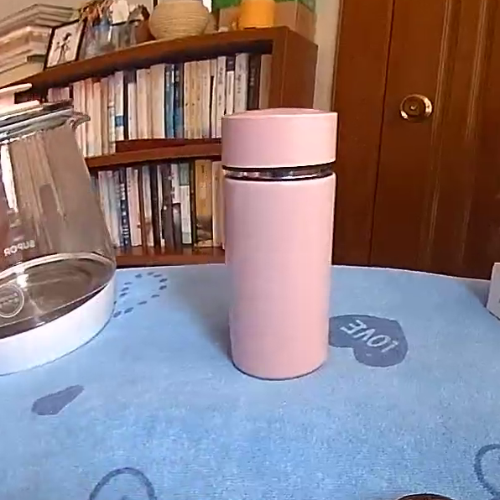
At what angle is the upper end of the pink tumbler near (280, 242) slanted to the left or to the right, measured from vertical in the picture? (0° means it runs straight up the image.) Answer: 0°.
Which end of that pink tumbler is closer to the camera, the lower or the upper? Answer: Upper.
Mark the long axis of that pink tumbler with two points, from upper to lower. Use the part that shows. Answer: (282, 108) and (283, 378)
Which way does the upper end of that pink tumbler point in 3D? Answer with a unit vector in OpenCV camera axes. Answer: [-0.05, -0.95, -0.30]
